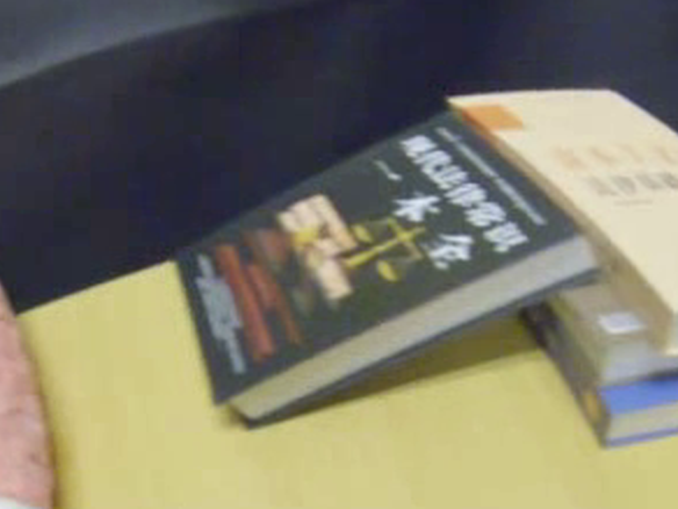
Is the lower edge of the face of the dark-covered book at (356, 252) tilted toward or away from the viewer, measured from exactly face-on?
Toward
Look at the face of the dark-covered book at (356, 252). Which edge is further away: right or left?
Left
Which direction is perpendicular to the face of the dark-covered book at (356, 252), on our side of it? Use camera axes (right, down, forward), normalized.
x=-0.46, y=-0.60, z=-0.66
